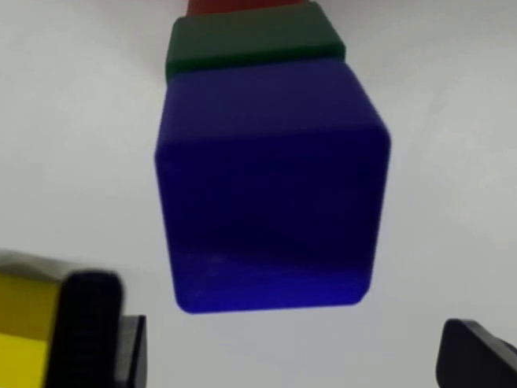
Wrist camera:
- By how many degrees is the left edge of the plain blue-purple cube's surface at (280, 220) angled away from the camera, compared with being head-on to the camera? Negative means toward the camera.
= -7
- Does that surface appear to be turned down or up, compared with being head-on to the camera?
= down
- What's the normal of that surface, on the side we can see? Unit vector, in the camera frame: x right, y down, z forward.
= (0.07, 0.52, -0.85)
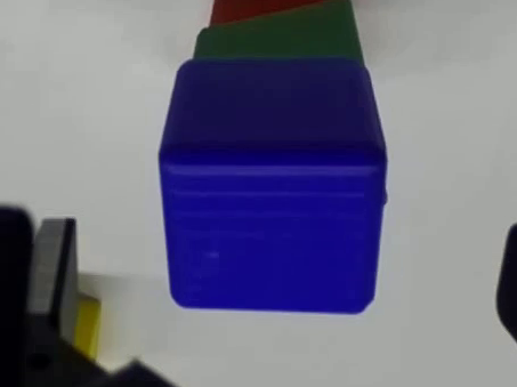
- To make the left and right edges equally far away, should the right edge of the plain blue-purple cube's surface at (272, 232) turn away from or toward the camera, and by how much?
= 0°
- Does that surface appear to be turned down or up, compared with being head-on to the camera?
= down
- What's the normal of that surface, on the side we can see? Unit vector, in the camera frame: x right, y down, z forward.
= (-0.01, 0.58, -0.81)
